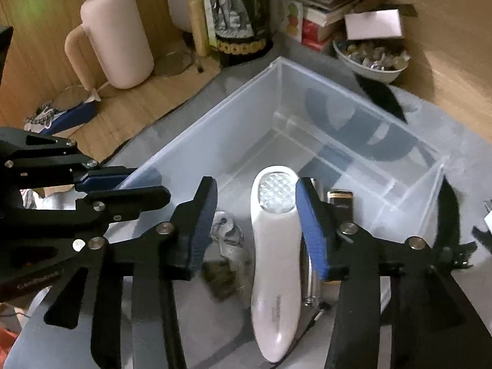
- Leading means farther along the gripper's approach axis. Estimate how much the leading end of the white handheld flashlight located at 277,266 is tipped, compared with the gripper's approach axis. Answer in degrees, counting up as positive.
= 46
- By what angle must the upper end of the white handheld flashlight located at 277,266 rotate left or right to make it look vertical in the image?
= turn it right by 3 degrees
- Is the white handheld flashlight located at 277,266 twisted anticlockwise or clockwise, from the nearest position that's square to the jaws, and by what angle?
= anticlockwise by 3 degrees
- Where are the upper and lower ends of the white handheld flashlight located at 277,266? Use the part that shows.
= 270,165 and 281,363
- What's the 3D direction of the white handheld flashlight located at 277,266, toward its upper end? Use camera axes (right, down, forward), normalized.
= (-0.03, -0.96, 0.27)
